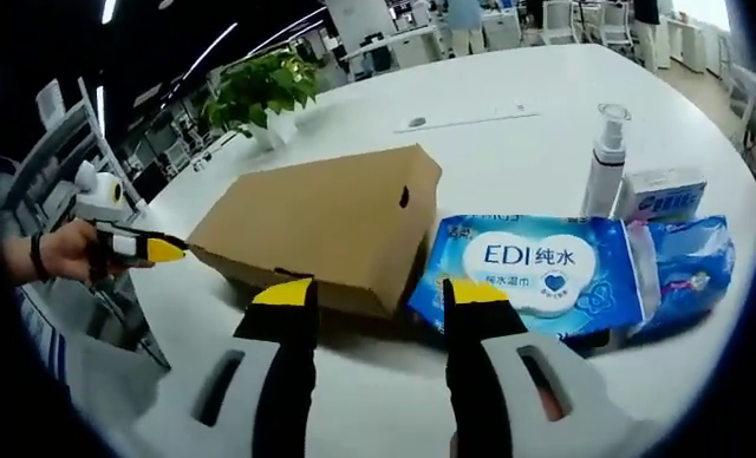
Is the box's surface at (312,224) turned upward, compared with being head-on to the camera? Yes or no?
yes
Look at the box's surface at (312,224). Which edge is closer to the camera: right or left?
right
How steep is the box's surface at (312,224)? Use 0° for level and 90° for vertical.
3°
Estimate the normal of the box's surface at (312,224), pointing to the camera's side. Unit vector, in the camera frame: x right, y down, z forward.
(-0.34, -0.61, -0.72)
